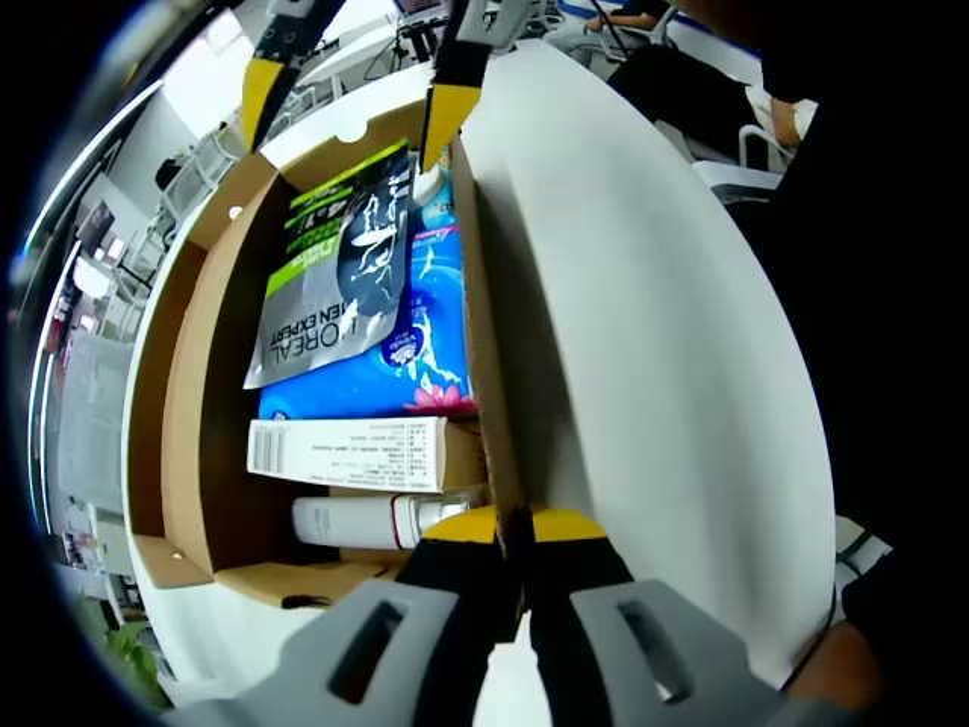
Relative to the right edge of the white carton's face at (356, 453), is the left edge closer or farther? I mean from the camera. Farther.
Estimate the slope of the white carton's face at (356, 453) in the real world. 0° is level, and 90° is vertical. 0°.
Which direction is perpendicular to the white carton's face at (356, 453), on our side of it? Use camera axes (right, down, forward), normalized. [-0.22, -0.32, -0.92]
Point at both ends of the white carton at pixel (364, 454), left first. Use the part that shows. (247, 449) and (484, 451)
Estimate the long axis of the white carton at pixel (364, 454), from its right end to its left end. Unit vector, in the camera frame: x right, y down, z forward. [-0.98, 0.11, 0.18]
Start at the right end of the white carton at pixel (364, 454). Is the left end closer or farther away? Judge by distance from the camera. Farther away.
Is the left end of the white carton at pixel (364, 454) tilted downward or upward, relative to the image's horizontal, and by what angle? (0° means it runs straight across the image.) 0°.
